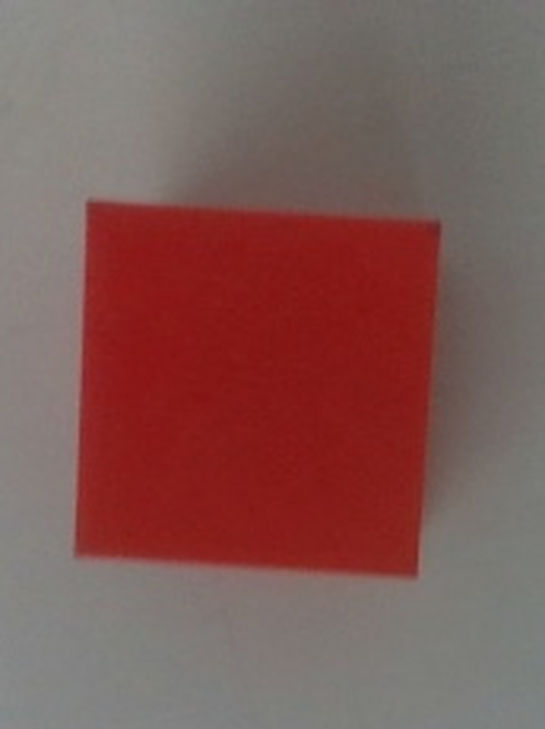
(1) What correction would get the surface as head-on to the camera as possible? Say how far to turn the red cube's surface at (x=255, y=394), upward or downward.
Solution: Turn it 1 degree up
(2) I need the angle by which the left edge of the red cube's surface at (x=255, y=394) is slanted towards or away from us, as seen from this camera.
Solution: 6 degrees away
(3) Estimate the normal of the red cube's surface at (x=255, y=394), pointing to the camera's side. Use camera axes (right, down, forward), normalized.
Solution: x=-0.09, y=0.00, z=-1.00
